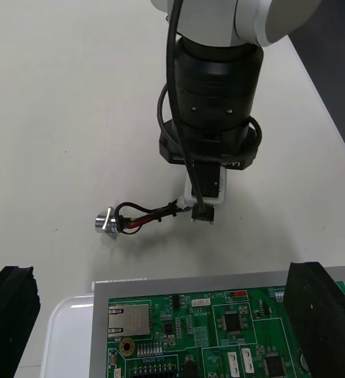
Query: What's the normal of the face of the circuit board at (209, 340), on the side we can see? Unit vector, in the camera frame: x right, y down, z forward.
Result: x=0.09, y=-0.42, z=-0.90
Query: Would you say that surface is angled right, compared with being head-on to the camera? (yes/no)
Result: yes
